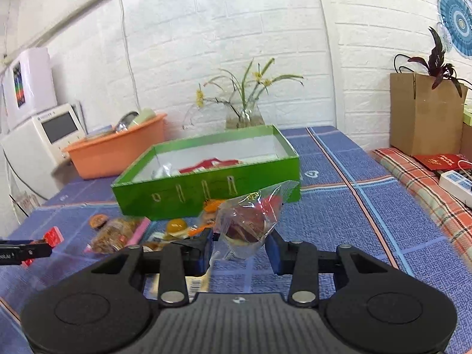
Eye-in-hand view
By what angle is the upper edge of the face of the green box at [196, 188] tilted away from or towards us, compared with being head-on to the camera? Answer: towards by 29°
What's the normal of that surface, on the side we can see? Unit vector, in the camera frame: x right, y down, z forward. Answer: (0.01, 0.44, -0.90)
